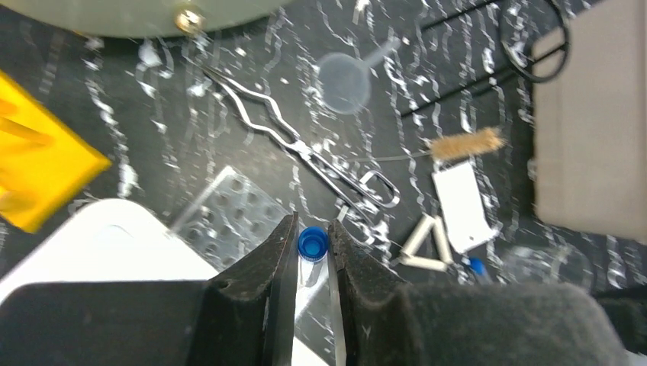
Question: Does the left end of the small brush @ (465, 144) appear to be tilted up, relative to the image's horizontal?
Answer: Nope

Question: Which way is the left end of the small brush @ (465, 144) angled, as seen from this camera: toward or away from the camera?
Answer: Toward

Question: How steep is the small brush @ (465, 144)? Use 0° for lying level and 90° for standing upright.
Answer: 5°

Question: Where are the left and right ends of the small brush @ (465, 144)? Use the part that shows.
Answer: (429, 151) and (504, 137)

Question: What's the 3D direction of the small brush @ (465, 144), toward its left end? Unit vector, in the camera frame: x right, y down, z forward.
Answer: x=-0.95, y=0.19, z=-0.26

